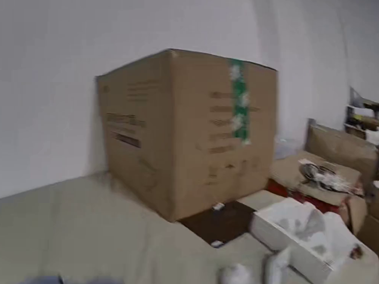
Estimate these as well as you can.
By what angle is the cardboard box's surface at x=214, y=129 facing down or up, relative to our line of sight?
11 degrees down

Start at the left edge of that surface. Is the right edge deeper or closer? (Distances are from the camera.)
deeper

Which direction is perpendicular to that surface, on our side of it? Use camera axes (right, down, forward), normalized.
(0.63, 0.18, -0.76)

